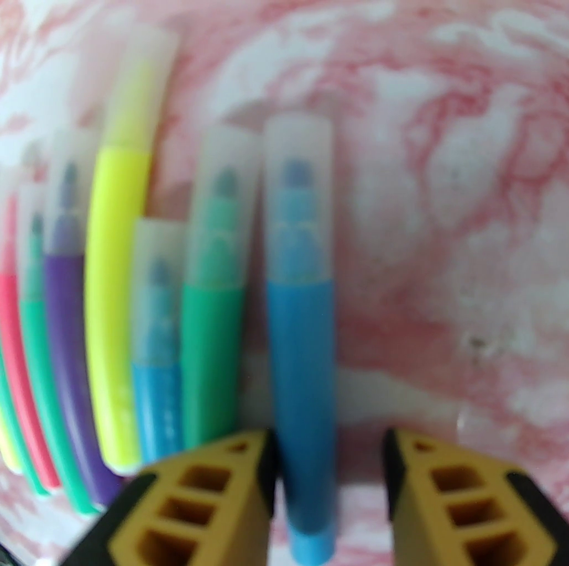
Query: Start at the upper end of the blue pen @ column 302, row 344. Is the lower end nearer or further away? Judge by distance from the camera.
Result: Further away.
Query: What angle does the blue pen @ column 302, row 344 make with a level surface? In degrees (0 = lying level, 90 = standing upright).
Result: 5°.
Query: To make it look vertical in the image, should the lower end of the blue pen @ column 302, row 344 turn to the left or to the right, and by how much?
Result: Turn it left by 2°.
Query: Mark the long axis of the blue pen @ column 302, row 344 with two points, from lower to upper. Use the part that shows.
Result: column 315, row 565 and column 297, row 112
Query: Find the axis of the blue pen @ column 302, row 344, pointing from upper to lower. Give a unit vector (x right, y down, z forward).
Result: (0.03, 1.00, 0.07)
